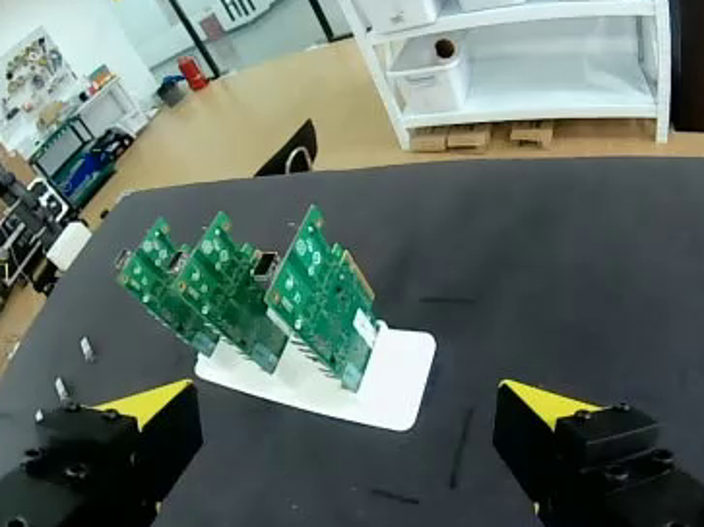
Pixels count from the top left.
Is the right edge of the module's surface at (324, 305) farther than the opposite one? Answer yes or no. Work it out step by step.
Normal (right, down, forward): [0.87, 0.04, -0.48]
Result: yes
